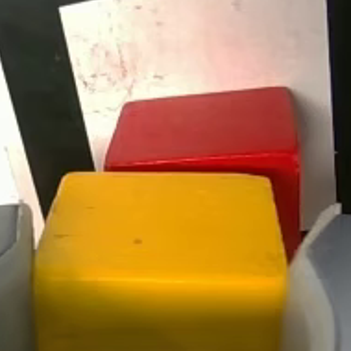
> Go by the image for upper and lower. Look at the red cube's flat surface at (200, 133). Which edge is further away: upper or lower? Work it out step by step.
Normal (right, down, forward): [-0.07, -0.90, -0.43]
Result: Upper
